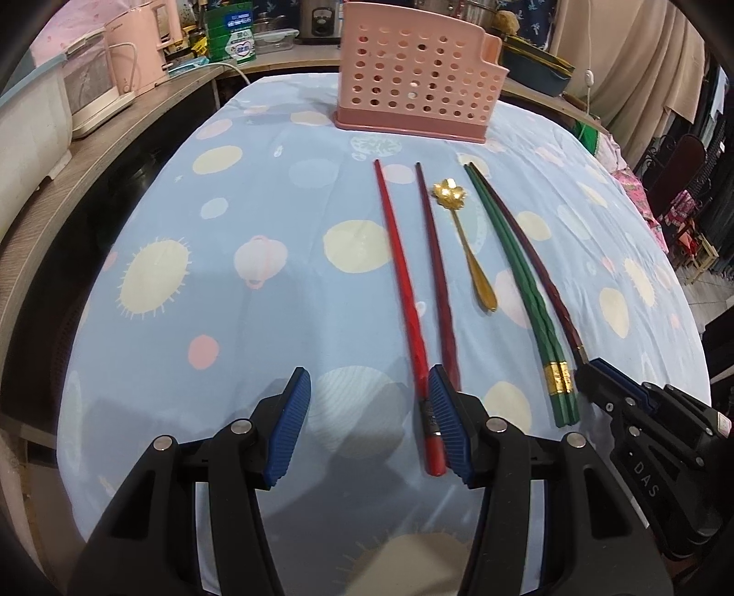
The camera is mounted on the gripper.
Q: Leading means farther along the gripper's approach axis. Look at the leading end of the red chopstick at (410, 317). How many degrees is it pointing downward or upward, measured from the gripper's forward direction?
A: Up by 44 degrees
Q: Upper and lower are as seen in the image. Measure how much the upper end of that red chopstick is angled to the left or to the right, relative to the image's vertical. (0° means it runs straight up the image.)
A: Left by 11 degrees
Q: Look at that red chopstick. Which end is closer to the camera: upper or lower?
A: Lower
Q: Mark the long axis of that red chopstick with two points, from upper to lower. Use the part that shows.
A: (375, 159) and (436, 476)
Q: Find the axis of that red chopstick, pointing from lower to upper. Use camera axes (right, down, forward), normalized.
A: [-0.10, -0.86, 0.50]
